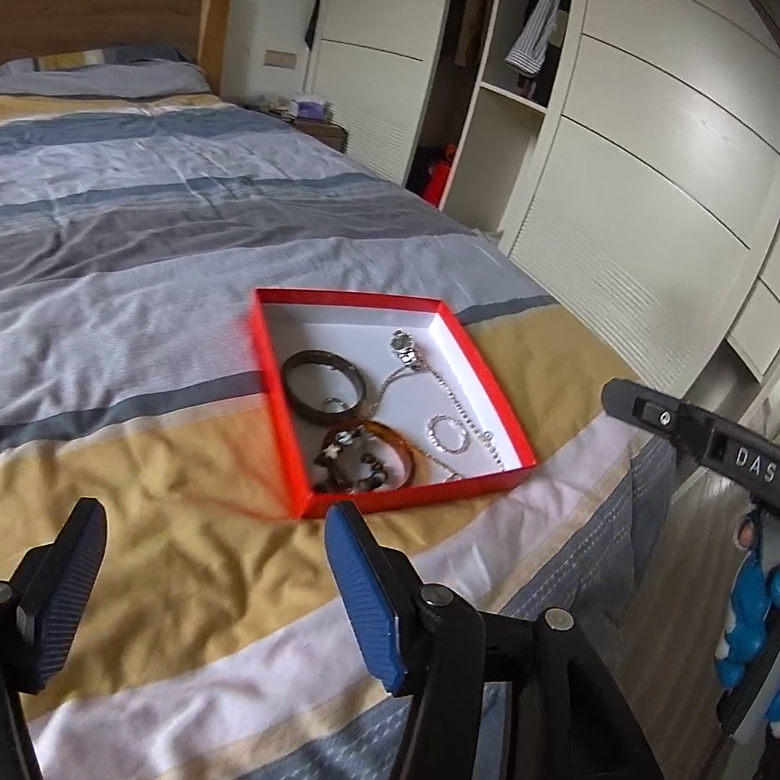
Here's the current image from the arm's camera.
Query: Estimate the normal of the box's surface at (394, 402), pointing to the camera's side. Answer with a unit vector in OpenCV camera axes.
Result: x=0.38, y=-0.66, z=-0.65
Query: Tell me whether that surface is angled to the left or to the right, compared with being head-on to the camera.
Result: Right
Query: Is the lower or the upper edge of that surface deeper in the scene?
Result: Upper
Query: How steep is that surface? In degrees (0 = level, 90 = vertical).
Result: 3°
